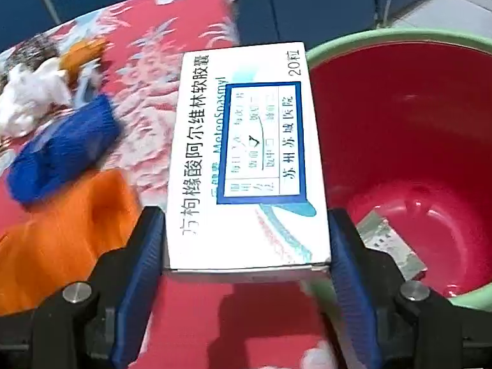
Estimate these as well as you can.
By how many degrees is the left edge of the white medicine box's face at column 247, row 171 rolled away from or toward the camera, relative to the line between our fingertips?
7° away from the camera.
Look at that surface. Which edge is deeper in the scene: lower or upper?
The upper edge.
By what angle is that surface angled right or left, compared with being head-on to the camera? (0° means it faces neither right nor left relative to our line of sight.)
8° left.
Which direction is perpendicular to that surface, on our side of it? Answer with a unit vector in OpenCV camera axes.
x=-0.12, y=-0.43, z=-0.89
